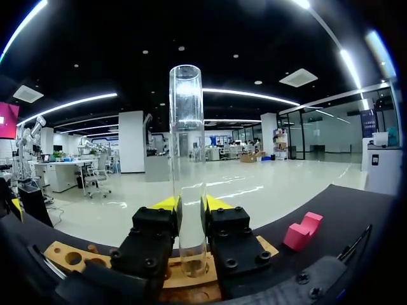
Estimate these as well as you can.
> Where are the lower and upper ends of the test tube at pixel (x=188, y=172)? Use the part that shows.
(x=194, y=276) and (x=185, y=65)
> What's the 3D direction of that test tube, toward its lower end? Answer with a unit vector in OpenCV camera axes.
x=0.04, y=1.00, z=-0.03
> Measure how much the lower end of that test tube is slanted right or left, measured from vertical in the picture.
2° right
